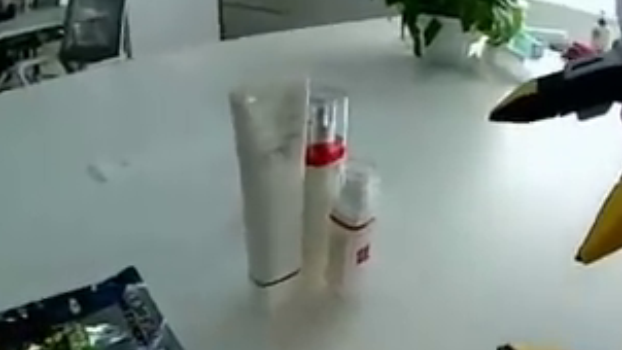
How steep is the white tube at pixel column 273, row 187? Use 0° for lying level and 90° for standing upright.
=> 87°
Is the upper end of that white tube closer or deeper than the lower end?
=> closer
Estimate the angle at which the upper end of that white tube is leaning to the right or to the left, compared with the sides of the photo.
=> 2° left
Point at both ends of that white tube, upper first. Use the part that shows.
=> column 269, row 82 and column 275, row 293
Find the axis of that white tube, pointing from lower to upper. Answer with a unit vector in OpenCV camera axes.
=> [0.01, -0.89, -0.45]
